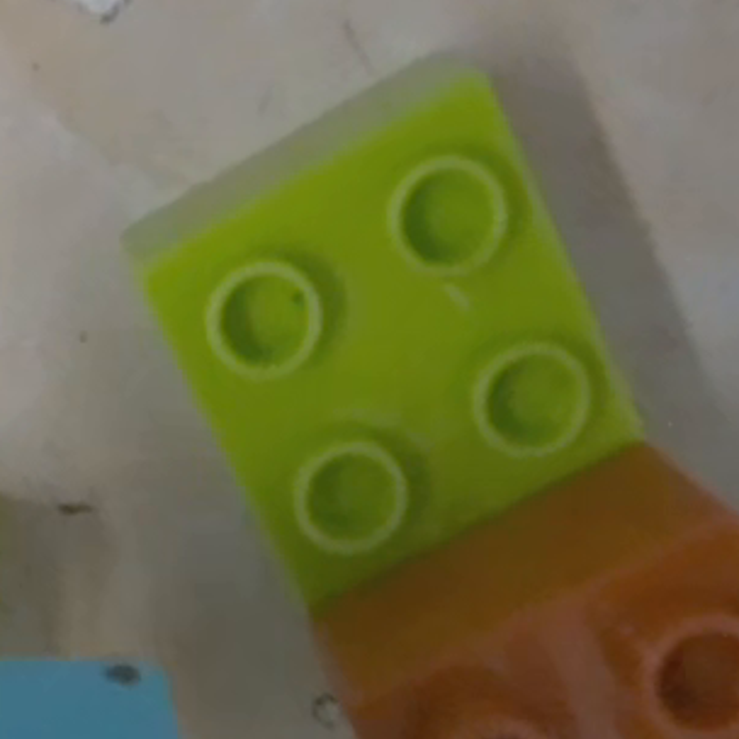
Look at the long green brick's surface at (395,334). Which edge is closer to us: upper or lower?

upper

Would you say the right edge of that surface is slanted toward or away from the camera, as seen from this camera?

away

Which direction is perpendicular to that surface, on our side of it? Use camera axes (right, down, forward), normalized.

x=0.19, y=0.21, z=-0.96

